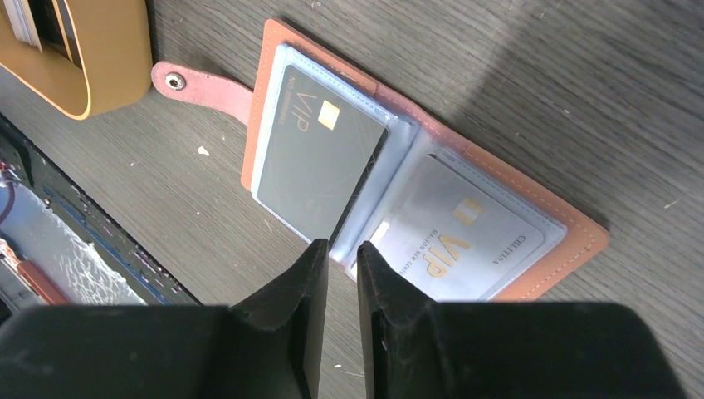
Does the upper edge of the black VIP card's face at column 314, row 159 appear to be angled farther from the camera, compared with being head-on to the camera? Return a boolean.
False
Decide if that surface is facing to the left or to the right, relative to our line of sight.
Left
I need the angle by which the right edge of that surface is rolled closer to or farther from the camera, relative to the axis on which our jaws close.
30 degrees closer
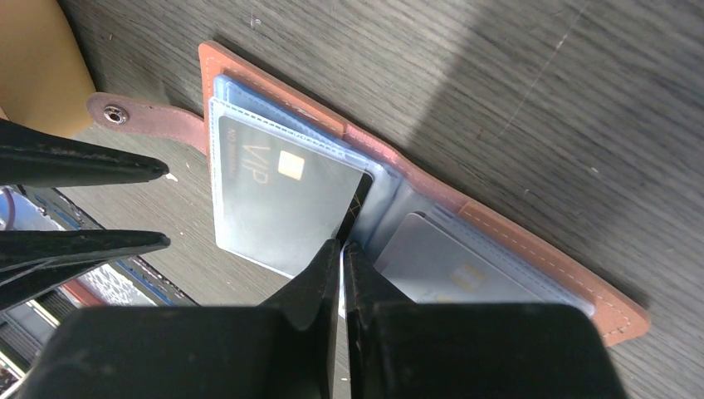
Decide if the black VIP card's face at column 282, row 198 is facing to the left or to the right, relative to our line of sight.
Left
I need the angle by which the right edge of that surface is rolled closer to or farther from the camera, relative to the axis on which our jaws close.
18 degrees closer
